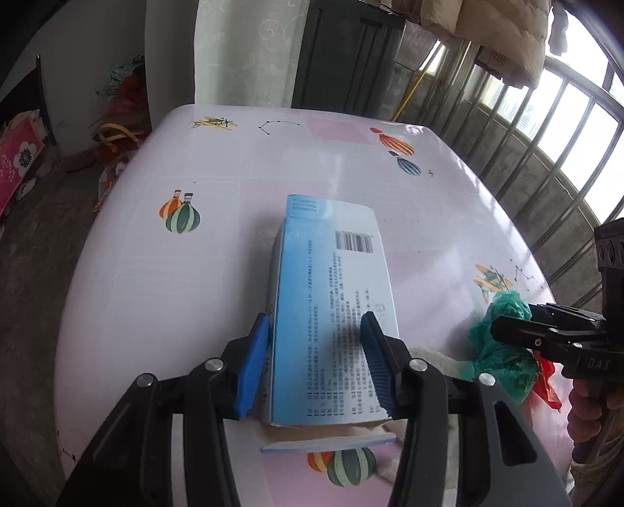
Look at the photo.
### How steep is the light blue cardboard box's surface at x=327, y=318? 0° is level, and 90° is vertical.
2 deg

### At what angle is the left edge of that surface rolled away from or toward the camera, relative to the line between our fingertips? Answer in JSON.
{"direction": "toward", "degrees": 11}

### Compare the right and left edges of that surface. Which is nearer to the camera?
left

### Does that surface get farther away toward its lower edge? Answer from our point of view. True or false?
false

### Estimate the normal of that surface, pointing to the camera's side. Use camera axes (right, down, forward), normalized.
x=0.21, y=-0.59, z=-0.78

